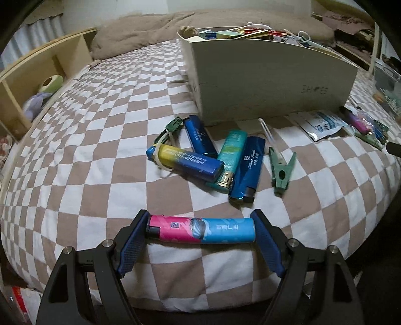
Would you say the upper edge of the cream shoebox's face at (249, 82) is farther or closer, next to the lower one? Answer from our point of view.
closer
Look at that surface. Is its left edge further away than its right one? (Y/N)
N
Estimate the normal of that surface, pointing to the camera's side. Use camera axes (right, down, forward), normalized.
x=0.17, y=0.78, z=-0.61
